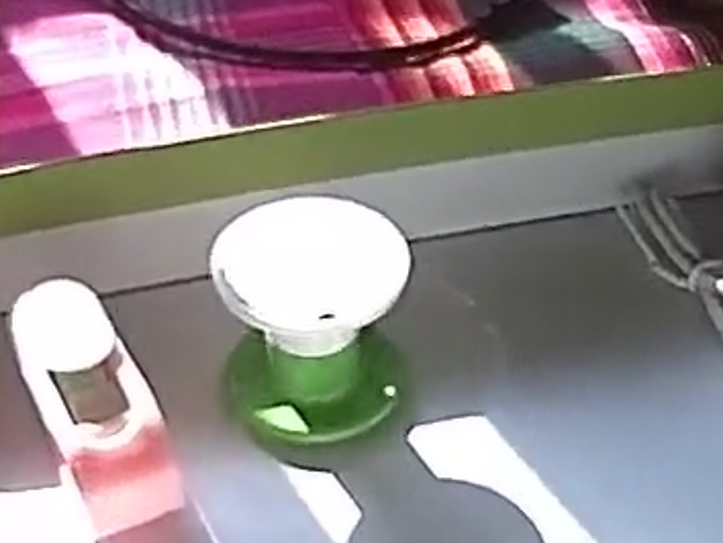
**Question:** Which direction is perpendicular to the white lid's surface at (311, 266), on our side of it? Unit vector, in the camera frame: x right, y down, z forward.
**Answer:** [0.02, -0.74, -0.67]

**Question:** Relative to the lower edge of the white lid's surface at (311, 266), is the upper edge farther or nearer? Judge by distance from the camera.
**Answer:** Farther

